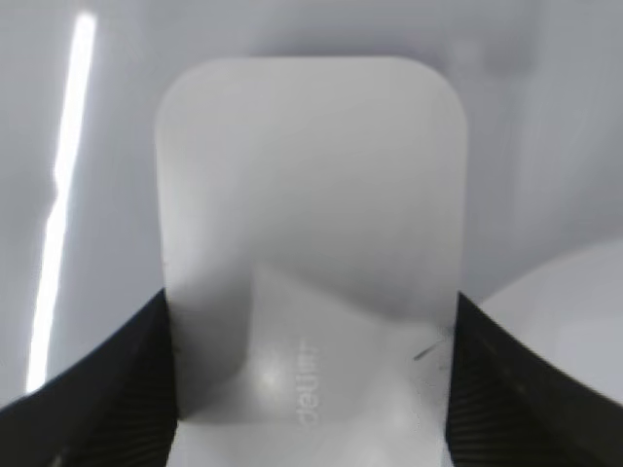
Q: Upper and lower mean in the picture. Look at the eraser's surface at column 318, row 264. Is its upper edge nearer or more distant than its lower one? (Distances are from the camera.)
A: nearer
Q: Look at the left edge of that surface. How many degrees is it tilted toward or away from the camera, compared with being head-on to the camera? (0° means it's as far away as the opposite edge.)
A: 2 degrees away
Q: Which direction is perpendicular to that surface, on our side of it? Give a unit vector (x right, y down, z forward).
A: [-0.05, 0.24, -0.97]
